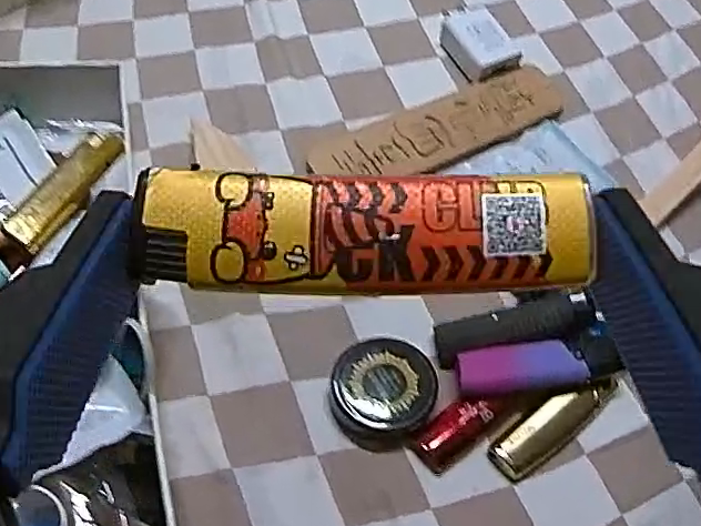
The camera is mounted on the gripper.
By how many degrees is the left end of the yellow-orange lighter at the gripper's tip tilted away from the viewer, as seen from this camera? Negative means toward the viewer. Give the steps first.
Ends: left (131, 231); right (597, 229)
Axis, right to left (right, down, forward): (-1.00, 0.00, -0.02)
Result: -3
